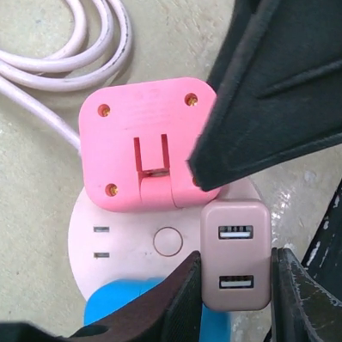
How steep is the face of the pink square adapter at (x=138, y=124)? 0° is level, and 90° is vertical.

28 degrees

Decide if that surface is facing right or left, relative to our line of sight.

Left

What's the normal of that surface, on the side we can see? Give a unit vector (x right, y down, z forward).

x=-0.29, y=-0.06, z=-0.95

